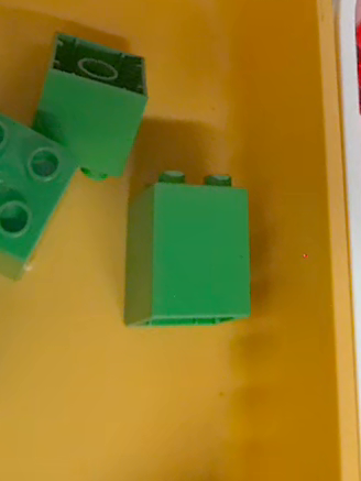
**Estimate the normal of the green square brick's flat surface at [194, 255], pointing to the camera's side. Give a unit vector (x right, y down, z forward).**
x=0.26, y=-0.16, z=-0.95

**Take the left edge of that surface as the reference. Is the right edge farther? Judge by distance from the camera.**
yes

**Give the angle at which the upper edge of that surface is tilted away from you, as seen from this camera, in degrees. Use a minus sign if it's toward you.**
9

